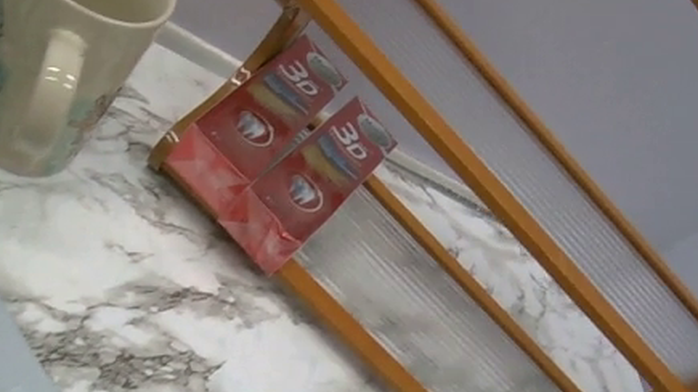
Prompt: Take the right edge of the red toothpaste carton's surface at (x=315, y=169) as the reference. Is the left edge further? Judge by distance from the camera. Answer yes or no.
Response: no

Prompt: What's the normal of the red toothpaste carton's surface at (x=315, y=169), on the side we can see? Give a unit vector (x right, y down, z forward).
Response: [0.66, -0.52, -0.55]

